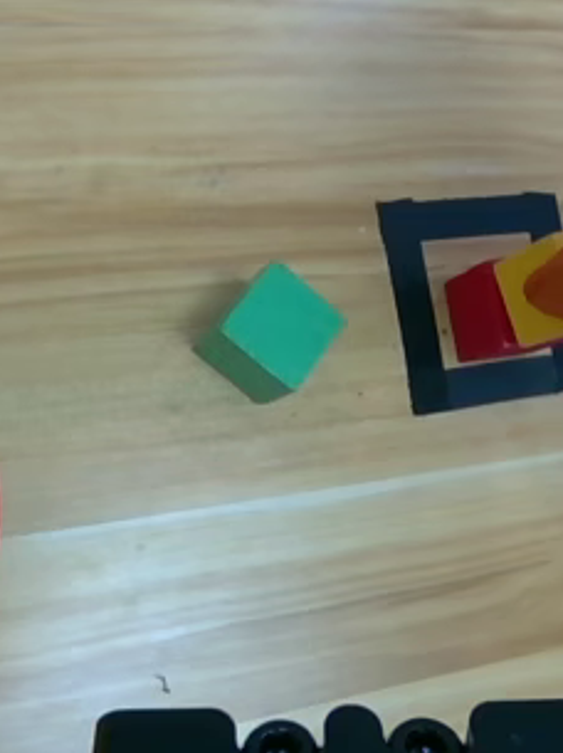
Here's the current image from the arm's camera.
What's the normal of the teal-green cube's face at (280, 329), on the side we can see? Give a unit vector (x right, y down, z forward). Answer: (0.35, -0.16, -0.92)
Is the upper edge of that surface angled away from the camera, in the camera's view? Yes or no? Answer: yes
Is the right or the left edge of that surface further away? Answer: right
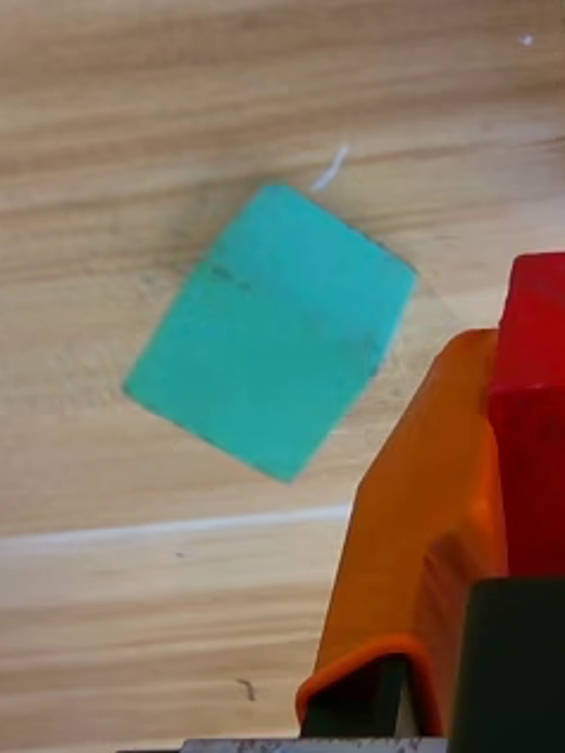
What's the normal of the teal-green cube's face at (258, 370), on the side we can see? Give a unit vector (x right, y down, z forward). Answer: (-0.29, 0.55, -0.78)
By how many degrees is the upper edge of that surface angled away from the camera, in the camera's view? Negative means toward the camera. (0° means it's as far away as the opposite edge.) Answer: -35
